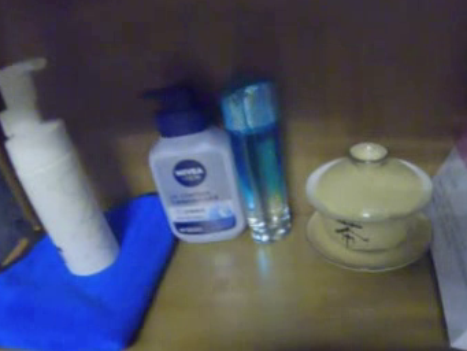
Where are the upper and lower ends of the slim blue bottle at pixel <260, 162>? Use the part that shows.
<246, 82> and <275, 241>
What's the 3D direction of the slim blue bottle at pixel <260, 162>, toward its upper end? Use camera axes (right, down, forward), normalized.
(-0.18, -0.83, -0.53)
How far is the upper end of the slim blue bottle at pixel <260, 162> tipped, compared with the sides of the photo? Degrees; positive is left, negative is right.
10
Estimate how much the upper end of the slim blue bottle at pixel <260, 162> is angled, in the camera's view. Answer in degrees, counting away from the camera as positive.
-33
